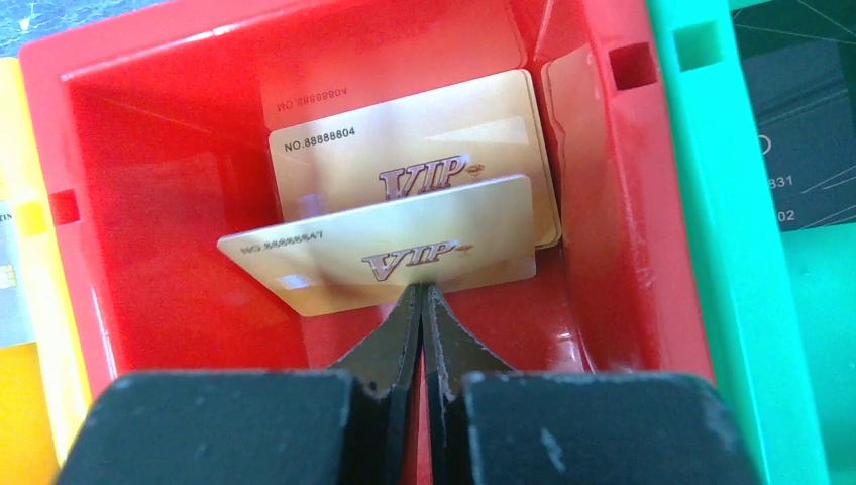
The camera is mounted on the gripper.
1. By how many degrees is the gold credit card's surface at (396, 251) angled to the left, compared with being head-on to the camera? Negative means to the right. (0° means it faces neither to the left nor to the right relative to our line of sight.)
-4
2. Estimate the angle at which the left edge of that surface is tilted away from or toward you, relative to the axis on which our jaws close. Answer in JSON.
{"direction": "toward", "degrees": 5}
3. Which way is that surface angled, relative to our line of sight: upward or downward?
Down
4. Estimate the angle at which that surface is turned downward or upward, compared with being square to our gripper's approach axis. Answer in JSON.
{"direction": "down", "degrees": 1}
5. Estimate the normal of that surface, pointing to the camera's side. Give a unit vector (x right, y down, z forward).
x=0.08, y=0.78, z=-0.62
